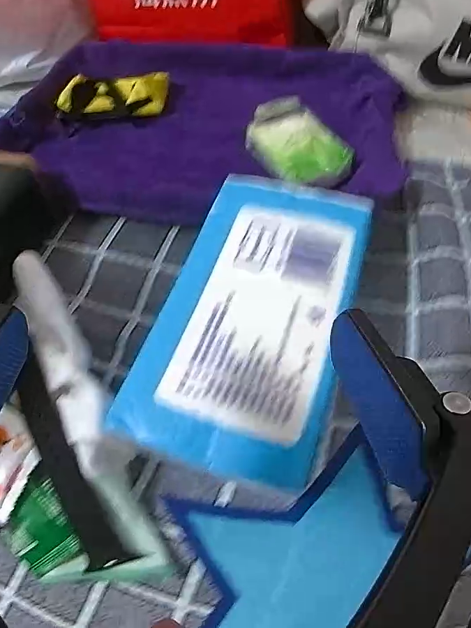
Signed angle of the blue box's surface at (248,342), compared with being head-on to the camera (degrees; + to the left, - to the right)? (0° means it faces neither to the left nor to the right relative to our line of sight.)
2
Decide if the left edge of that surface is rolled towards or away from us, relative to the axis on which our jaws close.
away
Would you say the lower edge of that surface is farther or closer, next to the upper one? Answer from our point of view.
closer
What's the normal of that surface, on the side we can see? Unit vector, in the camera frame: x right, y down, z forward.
[-0.06, -0.45, -0.89]
